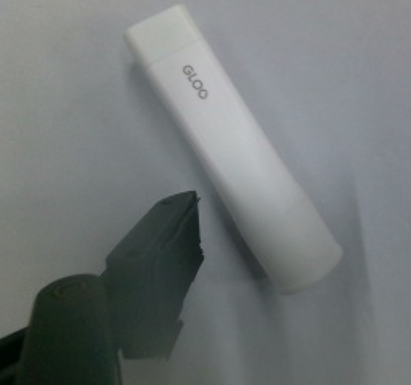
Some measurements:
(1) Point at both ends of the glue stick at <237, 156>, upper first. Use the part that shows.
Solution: <152, 14> and <313, 282>
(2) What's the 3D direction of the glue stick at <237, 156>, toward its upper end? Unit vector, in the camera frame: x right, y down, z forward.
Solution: [-0.51, -0.86, 0.02]
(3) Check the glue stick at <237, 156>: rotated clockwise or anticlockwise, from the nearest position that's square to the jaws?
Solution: Anticlockwise
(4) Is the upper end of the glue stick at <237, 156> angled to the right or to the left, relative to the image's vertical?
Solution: Left
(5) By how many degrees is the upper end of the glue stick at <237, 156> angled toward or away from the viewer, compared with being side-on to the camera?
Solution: Away by 4 degrees
